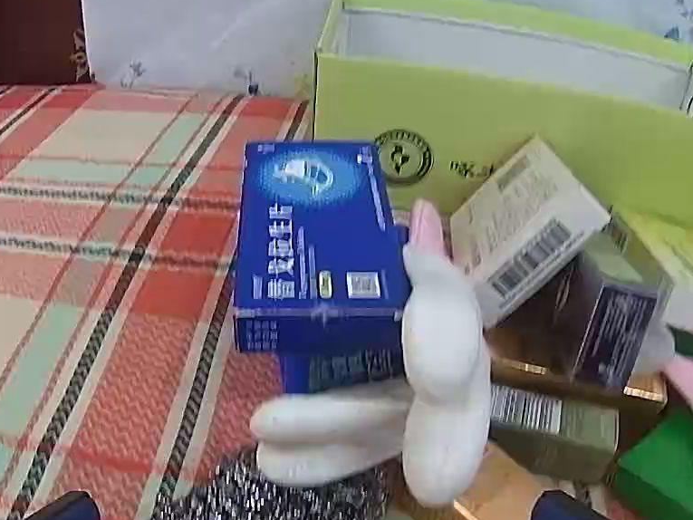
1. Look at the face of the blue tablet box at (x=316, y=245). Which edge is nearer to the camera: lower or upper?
The lower edge
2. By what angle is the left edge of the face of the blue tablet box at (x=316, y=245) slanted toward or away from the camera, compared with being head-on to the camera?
Toward the camera by 3 degrees
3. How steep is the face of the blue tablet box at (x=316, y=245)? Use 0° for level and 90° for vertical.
3 degrees
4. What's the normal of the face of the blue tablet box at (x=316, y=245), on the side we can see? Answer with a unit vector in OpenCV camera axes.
[0.07, -0.77, -0.63]
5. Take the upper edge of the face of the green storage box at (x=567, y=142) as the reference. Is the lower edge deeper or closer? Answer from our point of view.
Deeper
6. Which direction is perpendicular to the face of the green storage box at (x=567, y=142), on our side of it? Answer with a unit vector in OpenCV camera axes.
[-0.07, 0.61, -0.79]
